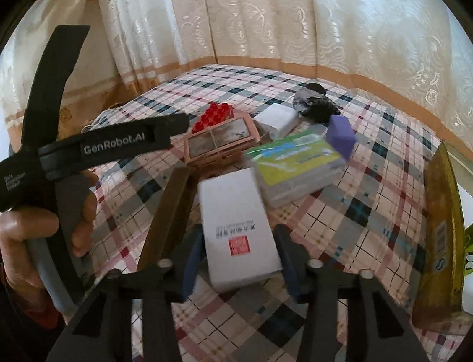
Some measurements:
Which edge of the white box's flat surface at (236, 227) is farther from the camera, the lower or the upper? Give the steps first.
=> Normal (right, down, forward): [-0.16, -0.58, -0.80]
Result: upper
